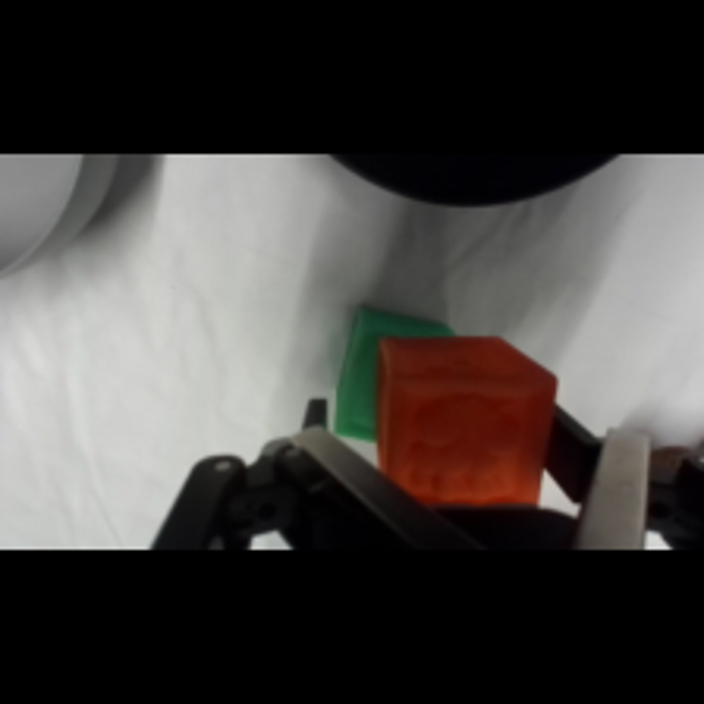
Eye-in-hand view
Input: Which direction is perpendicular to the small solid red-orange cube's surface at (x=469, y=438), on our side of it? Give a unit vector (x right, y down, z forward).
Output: [-0.02, 0.13, -0.99]
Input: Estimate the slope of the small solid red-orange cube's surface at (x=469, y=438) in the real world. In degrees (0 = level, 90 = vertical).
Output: 9 degrees
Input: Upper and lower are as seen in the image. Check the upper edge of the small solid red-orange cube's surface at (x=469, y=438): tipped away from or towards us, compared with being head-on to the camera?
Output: Towards us
